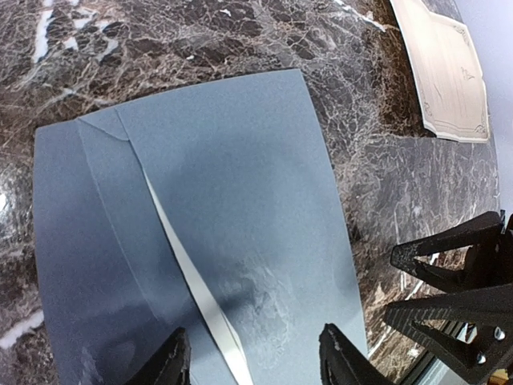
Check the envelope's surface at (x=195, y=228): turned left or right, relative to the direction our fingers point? Right.
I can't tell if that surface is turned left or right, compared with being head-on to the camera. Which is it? Right.
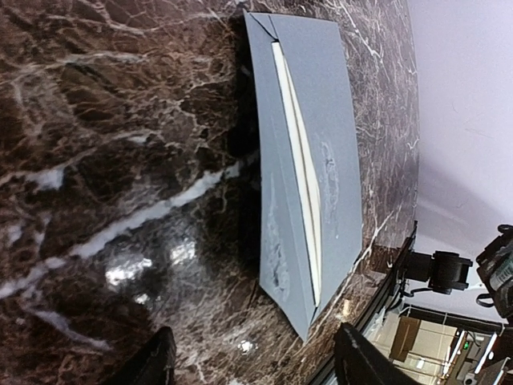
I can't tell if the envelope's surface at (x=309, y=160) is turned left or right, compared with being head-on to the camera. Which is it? Right.
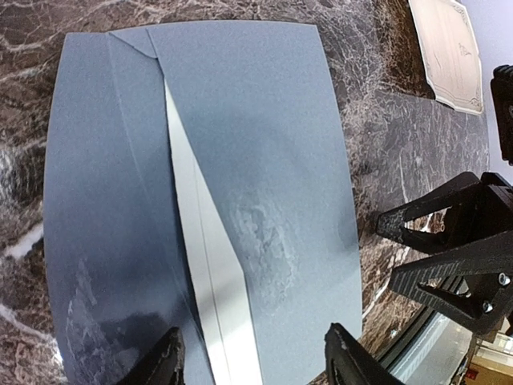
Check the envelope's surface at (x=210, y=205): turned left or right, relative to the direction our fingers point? Right.
